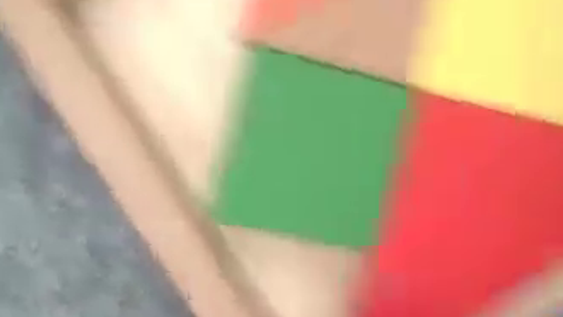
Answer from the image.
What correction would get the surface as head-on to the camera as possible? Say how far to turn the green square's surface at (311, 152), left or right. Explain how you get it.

Normal (right, down, forward): (0.07, -0.02, -1.00)
Result: Turn it 6° left.

